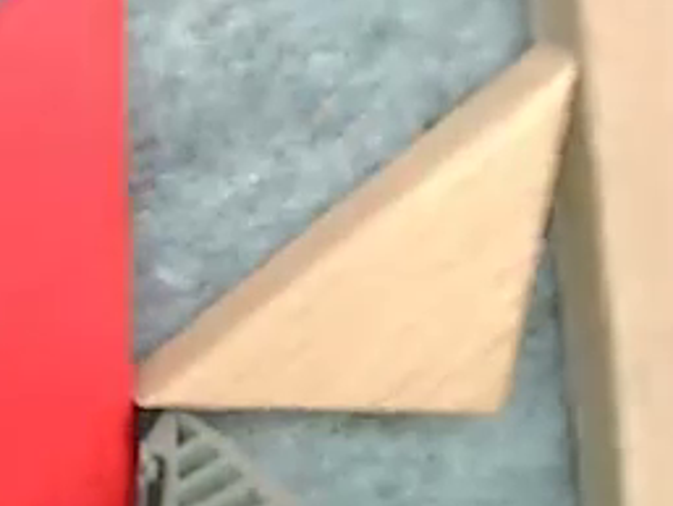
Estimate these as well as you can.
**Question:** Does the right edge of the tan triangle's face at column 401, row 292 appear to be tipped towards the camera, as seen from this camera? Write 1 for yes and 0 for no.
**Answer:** 0

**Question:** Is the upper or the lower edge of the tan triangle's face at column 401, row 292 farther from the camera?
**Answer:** The lower edge.

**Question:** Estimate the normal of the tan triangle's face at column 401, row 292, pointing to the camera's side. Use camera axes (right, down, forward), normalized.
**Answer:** x=0.33, y=0.38, z=-0.86

